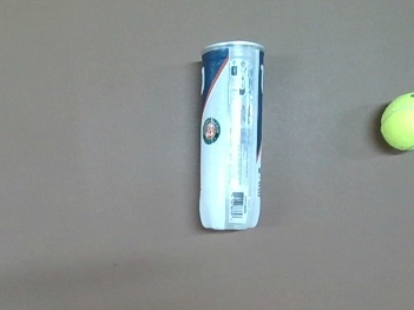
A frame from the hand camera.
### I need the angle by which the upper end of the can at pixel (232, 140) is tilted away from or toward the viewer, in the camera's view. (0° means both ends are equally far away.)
Away by 7 degrees

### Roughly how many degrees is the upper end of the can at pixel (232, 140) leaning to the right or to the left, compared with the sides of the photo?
Right by 3 degrees

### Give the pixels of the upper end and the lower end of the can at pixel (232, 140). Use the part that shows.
(237, 41) and (227, 229)

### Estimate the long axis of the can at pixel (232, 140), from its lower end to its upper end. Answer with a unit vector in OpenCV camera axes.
(0.03, -1.00, 0.09)

